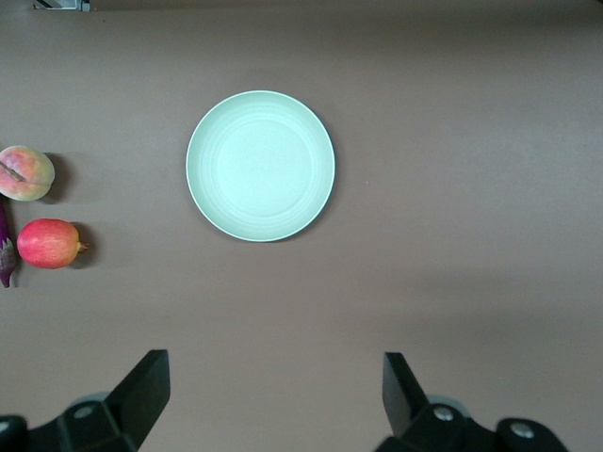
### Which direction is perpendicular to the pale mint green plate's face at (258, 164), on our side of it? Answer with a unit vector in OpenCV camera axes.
[-0.04, 0.07, -1.00]

